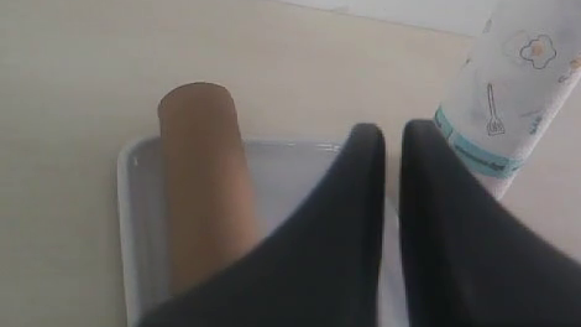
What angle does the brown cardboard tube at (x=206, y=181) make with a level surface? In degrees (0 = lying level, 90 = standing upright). 6°.
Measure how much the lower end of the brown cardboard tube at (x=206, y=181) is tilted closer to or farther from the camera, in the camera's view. Closer by 36°.
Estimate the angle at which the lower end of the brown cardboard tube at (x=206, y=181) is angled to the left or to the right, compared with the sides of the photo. Right by 7°.
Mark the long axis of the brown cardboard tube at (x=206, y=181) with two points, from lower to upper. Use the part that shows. (x=218, y=285) and (x=194, y=83)
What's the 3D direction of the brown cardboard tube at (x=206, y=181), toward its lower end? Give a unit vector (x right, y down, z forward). (0.21, 0.79, -0.58)
